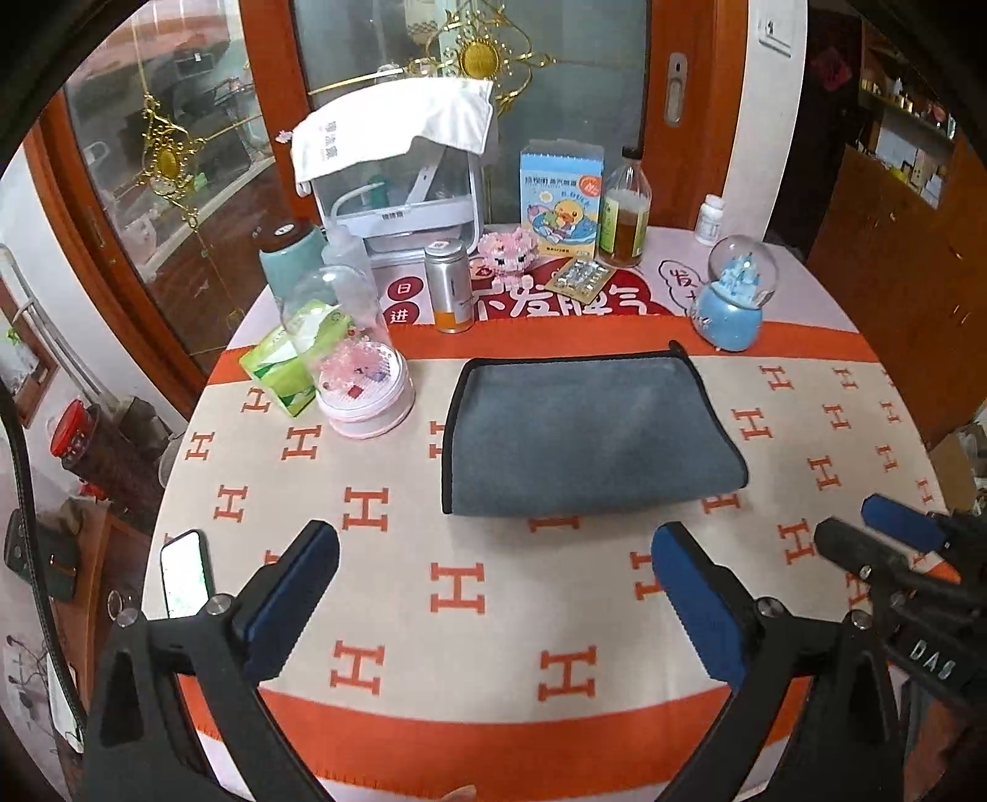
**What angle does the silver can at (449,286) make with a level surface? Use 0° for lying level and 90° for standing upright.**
83 deg

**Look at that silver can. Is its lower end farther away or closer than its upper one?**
farther away

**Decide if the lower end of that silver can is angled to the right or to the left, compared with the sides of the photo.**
right

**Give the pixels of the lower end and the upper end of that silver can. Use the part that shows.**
(457,333) and (442,239)

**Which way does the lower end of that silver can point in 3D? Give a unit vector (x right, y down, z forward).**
(0.07, 0.71, 0.70)

